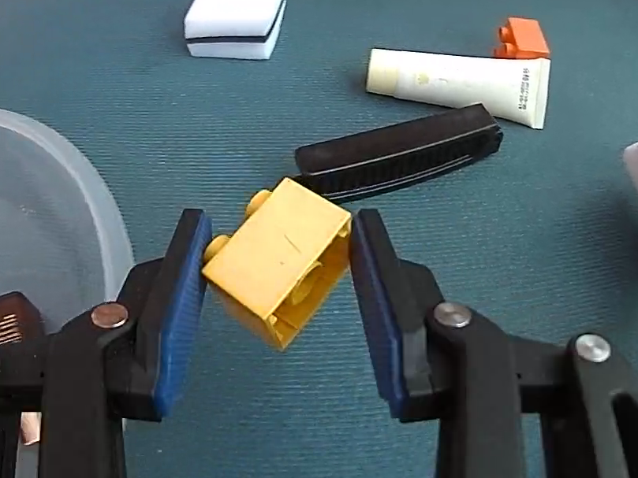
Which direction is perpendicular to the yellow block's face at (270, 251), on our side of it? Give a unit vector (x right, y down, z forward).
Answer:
(0.03, -0.41, -0.91)
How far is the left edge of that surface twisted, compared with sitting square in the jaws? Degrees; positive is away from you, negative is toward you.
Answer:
3
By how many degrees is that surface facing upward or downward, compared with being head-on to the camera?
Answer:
Up by 23 degrees.
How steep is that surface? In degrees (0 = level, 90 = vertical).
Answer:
7 degrees.
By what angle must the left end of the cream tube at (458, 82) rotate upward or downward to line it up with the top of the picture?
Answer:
Turn it down by 8 degrees.
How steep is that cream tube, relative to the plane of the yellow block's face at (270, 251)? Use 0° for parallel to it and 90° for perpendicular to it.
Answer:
1 degree.
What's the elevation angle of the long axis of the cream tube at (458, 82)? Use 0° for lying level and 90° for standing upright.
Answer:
1 degree.
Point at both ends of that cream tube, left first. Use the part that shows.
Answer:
(367, 69) and (548, 95)
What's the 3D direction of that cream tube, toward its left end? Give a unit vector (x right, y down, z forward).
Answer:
(-0.99, -0.15, 0.02)
